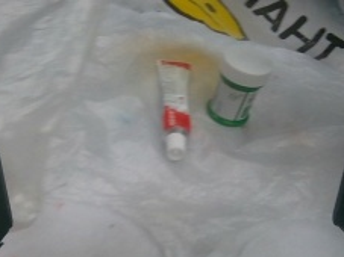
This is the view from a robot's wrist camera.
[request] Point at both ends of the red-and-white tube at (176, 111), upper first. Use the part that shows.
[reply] (174, 60) and (178, 159)
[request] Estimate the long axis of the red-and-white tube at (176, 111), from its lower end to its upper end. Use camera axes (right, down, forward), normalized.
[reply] x=-0.02, y=-0.65, z=0.76
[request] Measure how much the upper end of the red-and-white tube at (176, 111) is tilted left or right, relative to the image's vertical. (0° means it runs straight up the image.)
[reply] 2° left
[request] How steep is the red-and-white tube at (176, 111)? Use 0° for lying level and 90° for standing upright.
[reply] 4°
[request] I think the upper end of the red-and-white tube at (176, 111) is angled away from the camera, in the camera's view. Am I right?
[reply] Yes
